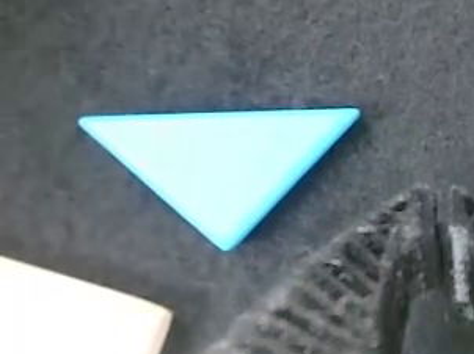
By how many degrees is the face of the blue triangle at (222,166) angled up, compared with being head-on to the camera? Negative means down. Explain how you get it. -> Normal (right, down, forward): (-0.20, 0.01, -0.98)
Result: 0
